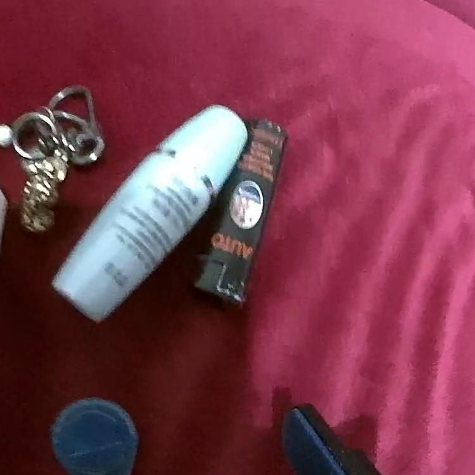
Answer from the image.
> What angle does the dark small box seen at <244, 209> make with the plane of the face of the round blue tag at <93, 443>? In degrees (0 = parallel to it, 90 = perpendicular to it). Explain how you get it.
Ends: upper <271, 121>; lower <214, 296>
Axis, lower to upper (right, down, forward): [0.30, -0.85, 0.44]
Other normal: [0.25, -0.46, -0.85]
Result: 5°
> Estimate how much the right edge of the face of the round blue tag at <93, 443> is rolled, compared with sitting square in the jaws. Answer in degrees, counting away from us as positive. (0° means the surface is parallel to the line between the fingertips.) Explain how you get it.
Normal (right, down, forward): [0.25, -0.46, -0.85]
Line between the fingertips: [0.96, 0.02, 0.28]
Result: 0
